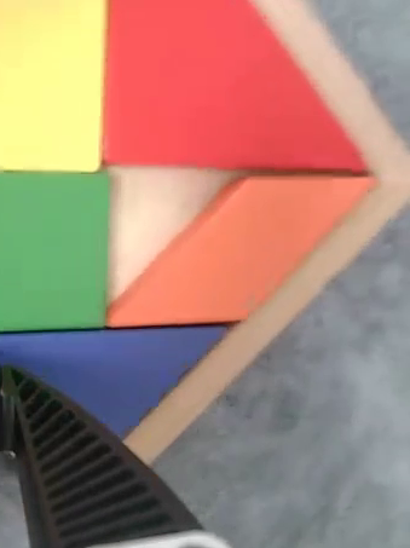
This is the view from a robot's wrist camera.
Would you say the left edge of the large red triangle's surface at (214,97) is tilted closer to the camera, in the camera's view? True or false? True.
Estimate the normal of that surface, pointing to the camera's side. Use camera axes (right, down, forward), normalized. (0.45, 0.13, -0.88)
